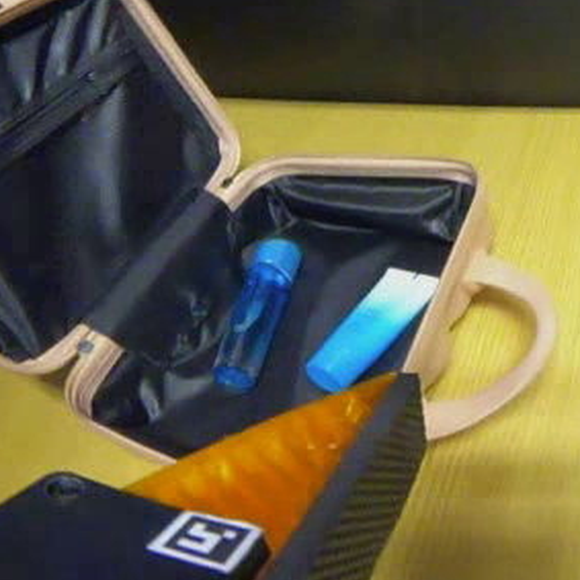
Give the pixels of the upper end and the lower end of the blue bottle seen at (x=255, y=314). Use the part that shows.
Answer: (x=285, y=239) and (x=229, y=389)
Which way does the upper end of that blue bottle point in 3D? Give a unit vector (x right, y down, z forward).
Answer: x=0.29, y=-0.84, z=0.47
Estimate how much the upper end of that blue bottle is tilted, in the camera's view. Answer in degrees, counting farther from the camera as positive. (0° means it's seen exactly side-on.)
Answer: 25
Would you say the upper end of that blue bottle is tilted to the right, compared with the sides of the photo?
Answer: yes
